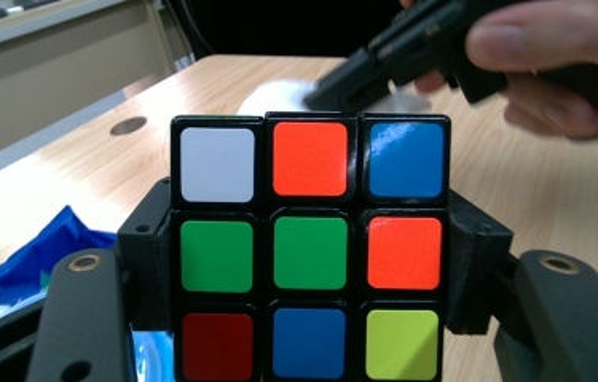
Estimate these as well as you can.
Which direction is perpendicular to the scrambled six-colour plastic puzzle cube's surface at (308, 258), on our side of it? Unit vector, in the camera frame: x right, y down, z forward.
x=0.07, y=0.07, z=-1.00

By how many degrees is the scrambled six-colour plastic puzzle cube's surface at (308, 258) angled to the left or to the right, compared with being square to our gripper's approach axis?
3° to the left.

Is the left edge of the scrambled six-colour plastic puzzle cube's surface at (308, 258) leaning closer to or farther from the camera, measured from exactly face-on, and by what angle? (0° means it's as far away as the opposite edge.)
5° closer to the camera.

